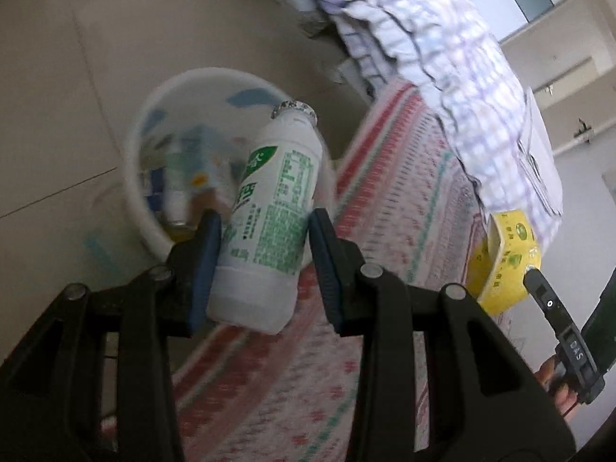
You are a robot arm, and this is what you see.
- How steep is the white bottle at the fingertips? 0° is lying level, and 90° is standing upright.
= 0°
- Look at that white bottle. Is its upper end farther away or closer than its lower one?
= farther away
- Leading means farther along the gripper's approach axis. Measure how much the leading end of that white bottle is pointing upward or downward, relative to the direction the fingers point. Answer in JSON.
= {"direction": "up", "degrees": 41}
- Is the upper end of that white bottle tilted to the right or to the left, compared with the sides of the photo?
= right
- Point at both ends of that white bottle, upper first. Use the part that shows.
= (296, 101) and (244, 328)
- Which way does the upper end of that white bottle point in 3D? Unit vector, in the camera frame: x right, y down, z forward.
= [0.16, -0.94, 0.31]
